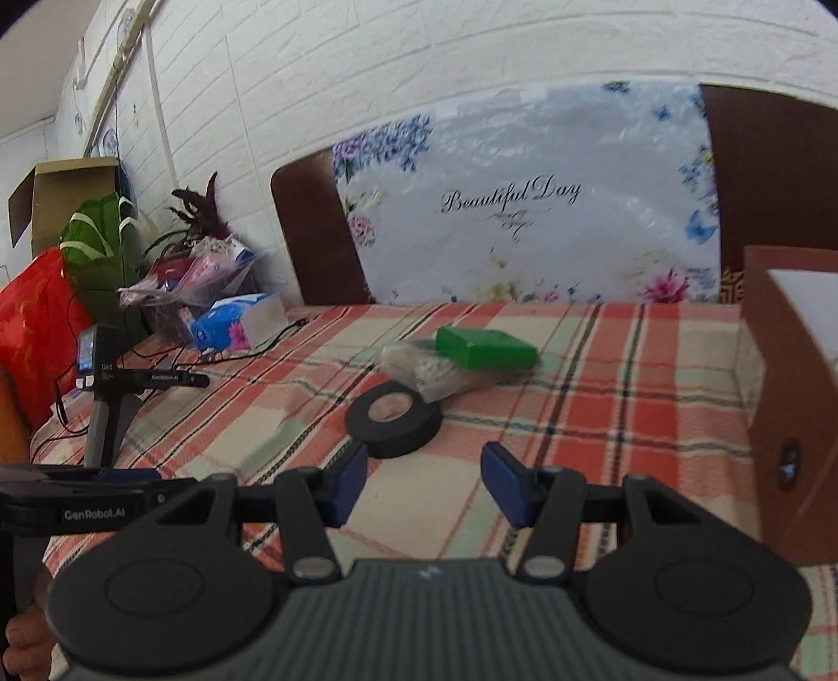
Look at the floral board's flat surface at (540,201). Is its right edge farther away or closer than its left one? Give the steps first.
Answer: Normal (right, down, forward): (-0.49, 0.45, -0.75)
Result: closer
